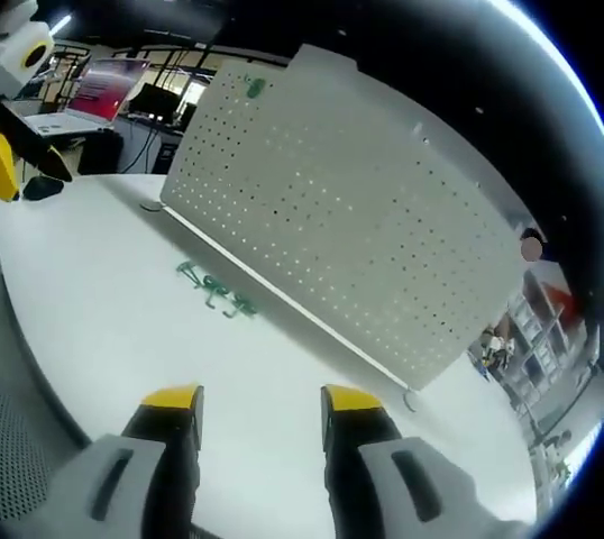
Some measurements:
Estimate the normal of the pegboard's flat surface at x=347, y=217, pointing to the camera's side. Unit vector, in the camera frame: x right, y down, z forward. (-0.25, 0.26, -0.93)
